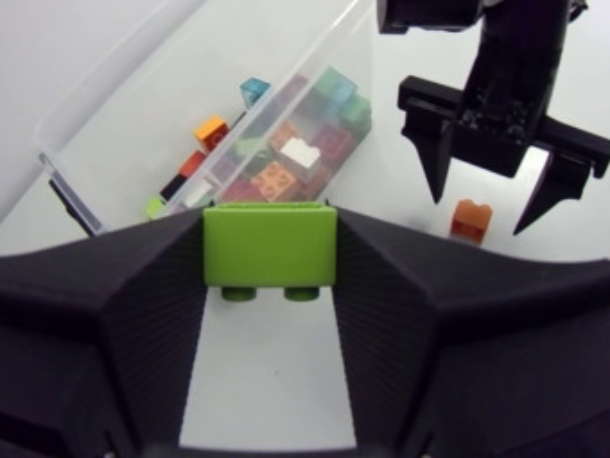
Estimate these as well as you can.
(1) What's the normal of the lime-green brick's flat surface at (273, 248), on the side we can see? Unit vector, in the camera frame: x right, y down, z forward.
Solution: x=0.06, y=0.12, z=-0.99
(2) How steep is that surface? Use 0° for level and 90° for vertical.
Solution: 36°.
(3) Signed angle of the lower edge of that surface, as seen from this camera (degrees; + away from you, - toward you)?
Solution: 10
